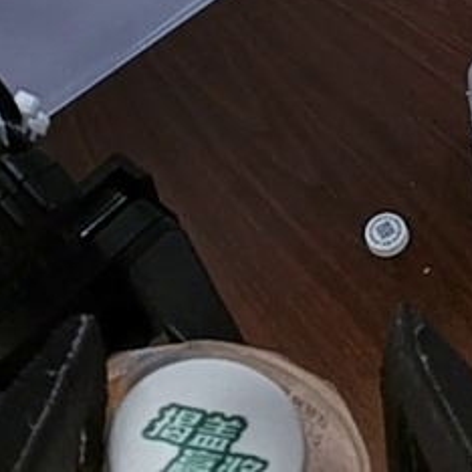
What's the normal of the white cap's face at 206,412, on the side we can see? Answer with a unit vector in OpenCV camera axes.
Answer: (0.06, -0.38, -0.92)
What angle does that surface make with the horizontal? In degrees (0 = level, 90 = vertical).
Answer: 23°.
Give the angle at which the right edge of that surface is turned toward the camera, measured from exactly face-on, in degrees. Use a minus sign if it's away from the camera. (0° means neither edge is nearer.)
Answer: -1
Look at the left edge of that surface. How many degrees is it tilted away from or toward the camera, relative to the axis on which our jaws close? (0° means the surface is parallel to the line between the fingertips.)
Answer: 5° toward the camera.
